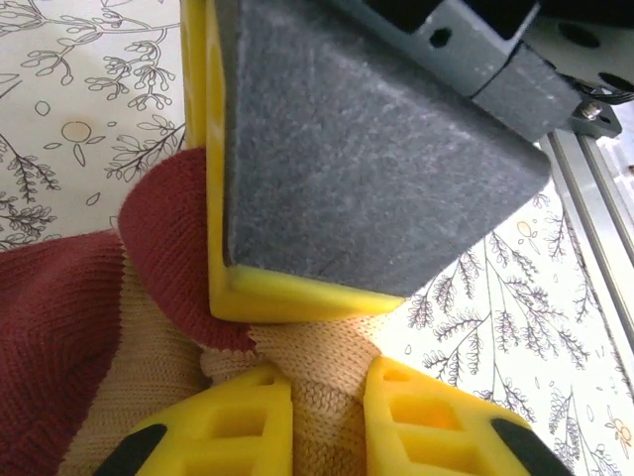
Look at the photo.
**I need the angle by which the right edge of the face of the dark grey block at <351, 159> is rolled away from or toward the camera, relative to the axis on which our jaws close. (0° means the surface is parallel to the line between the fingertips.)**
Away by 17 deg

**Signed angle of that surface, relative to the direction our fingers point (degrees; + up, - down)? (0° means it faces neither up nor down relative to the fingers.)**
-16

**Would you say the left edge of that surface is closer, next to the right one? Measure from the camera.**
Yes

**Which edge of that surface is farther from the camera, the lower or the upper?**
Lower

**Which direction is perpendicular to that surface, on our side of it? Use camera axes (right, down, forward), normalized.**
[0.29, 0.64, -0.71]

